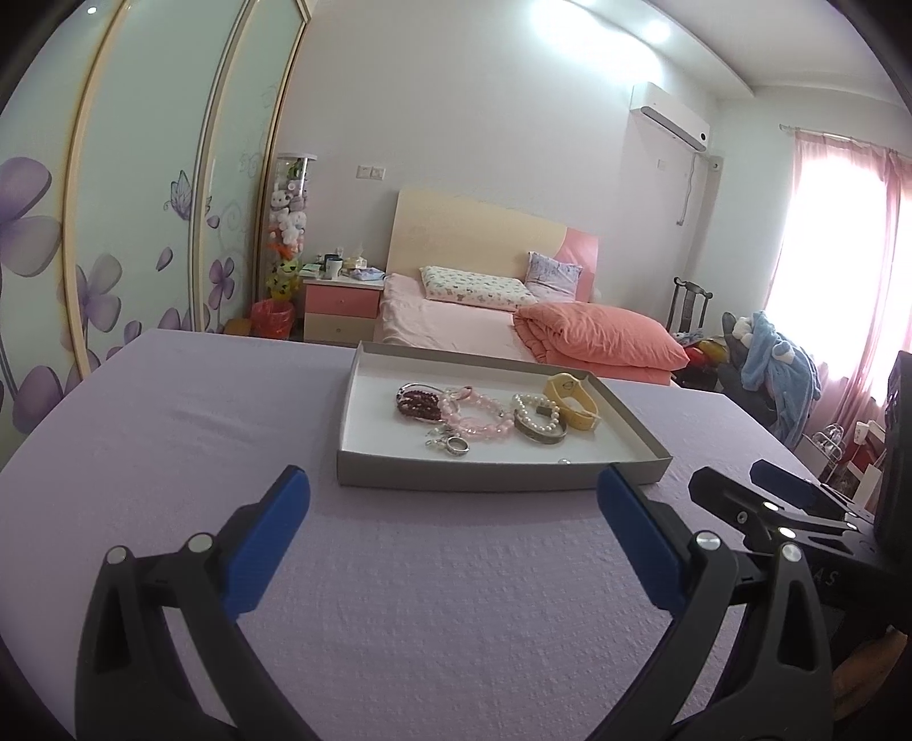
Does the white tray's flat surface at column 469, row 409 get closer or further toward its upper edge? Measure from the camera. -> Further
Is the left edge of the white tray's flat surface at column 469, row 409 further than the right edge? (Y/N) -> N
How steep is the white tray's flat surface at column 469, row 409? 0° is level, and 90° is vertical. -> 2 deg
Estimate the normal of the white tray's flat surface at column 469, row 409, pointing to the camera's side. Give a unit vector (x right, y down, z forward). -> [0.20, -0.86, -0.46]
